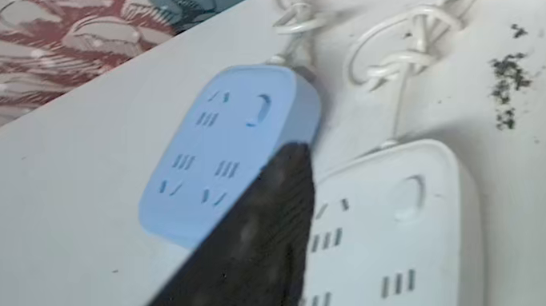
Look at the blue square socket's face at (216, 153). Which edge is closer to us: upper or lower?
Lower.
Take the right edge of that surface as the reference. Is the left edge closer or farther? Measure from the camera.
Farther.
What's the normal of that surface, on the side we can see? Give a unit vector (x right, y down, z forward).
x=-0.65, y=-0.42, z=-0.64
